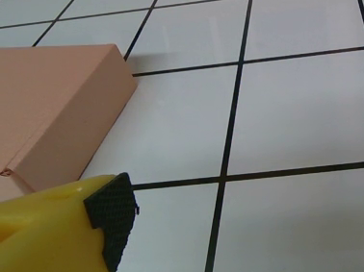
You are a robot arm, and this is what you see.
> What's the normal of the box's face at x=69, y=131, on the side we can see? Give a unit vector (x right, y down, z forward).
x=0.88, y=0.01, z=-0.48
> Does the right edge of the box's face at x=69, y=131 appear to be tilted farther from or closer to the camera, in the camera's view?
farther
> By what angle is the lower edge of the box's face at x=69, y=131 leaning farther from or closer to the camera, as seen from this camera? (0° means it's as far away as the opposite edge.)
farther by 2°
